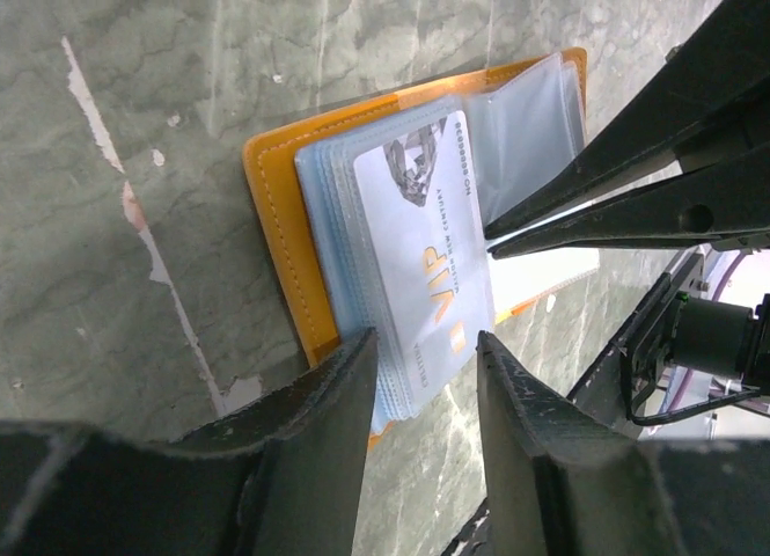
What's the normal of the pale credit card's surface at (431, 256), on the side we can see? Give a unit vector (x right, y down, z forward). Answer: (0.73, 0.15, -0.67)
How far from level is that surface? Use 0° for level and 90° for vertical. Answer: 3 degrees
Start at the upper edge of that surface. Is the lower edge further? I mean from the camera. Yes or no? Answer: yes
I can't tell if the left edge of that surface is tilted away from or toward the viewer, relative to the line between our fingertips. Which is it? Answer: toward the viewer
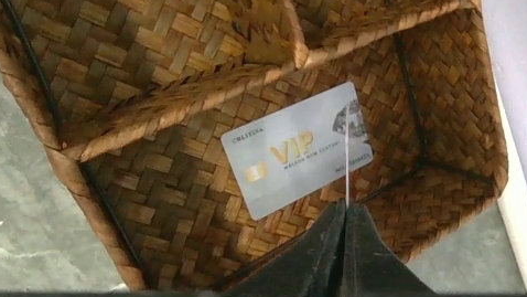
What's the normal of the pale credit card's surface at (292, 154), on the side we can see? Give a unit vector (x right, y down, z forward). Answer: (0.33, 0.18, -0.92)
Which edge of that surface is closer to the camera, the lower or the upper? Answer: the upper edge
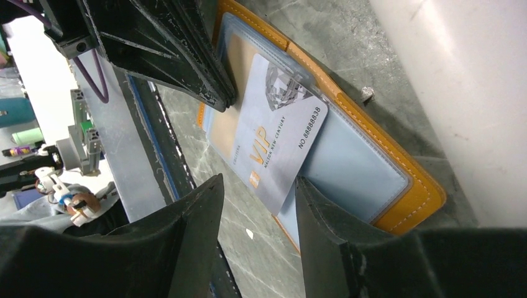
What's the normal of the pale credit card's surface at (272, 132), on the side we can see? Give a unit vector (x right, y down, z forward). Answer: (-0.75, 0.27, -0.61)
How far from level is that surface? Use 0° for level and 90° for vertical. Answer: 1 degree
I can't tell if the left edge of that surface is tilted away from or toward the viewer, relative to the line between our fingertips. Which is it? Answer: away from the viewer
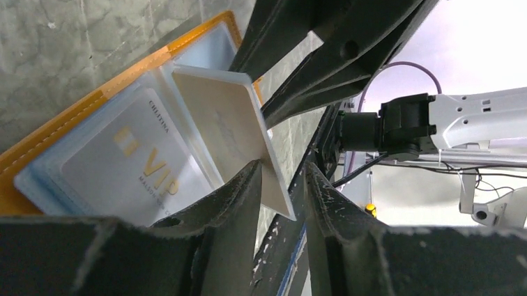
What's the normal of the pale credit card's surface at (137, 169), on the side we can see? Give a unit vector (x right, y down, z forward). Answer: (0.89, 0.03, -0.46)
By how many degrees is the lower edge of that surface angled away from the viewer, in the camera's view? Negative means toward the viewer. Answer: 6
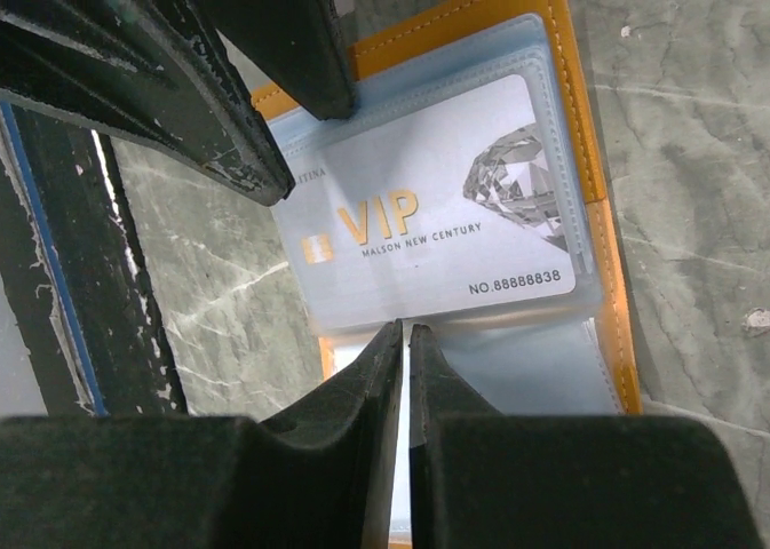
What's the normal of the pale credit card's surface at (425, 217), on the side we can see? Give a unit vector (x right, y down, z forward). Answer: (-0.49, 0.23, -0.84)
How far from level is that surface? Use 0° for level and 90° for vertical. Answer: 1 degree
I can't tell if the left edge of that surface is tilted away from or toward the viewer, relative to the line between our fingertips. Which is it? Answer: away from the viewer
